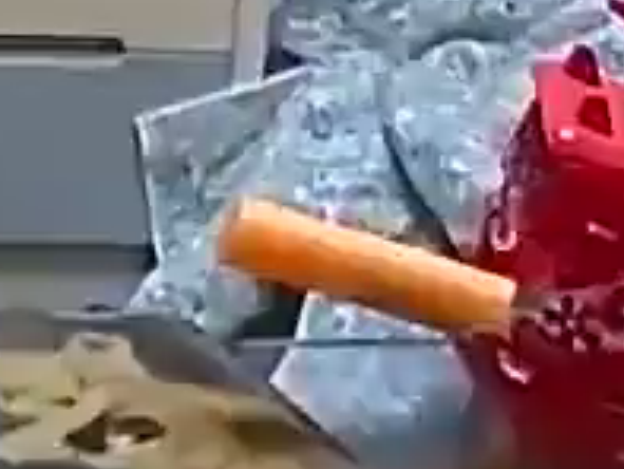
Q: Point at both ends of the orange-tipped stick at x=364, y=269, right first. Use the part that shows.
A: x=511, y=313 and x=216, y=227
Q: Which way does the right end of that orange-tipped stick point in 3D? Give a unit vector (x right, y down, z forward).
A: [0.95, 0.26, 0.14]
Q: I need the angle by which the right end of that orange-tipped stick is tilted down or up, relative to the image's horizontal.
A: down by 16°
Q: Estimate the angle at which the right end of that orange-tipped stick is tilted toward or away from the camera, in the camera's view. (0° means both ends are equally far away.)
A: away by 10°
